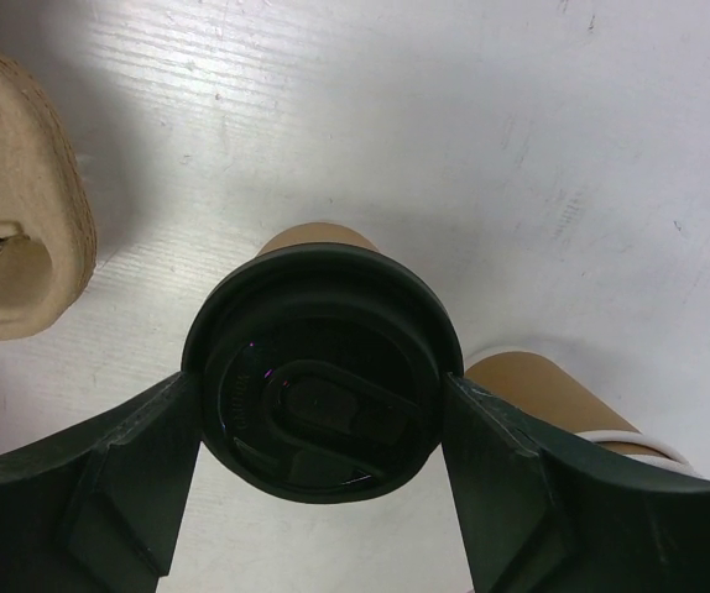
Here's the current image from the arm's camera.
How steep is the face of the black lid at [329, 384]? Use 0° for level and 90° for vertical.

3°.

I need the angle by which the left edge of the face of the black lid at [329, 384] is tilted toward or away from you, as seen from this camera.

1° toward me.

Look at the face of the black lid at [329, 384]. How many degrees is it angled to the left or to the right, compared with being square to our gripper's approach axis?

0°.

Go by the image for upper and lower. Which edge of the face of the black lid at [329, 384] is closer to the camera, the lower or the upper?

The upper edge.

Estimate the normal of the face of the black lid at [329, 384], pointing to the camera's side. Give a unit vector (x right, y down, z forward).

[0.07, 0.36, -0.93]

